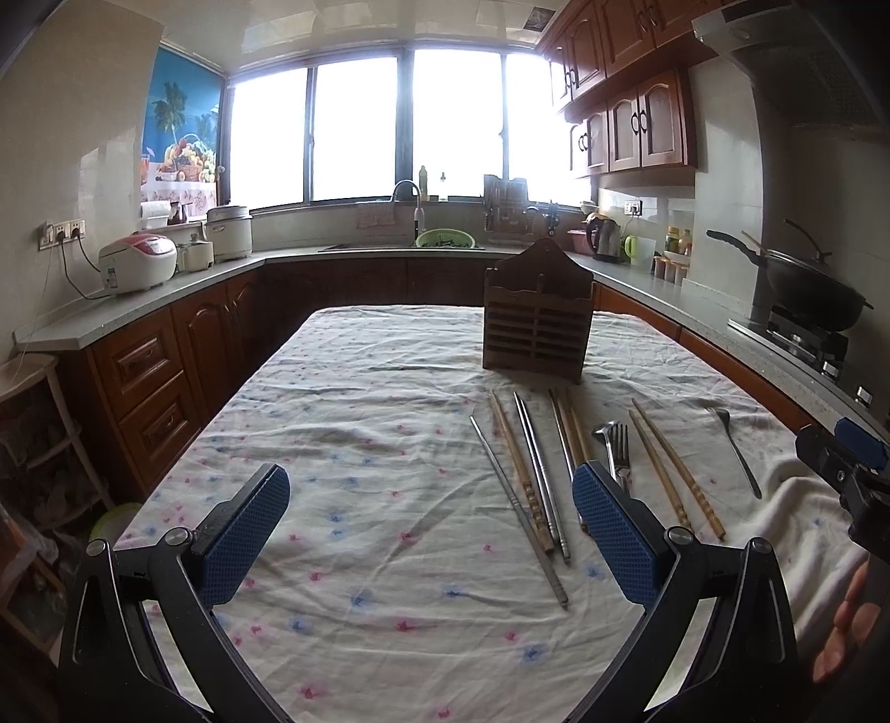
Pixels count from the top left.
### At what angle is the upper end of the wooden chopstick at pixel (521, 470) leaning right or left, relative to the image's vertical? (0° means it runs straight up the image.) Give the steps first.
Ends: upper (490, 389); lower (550, 551)
Result: 21° left

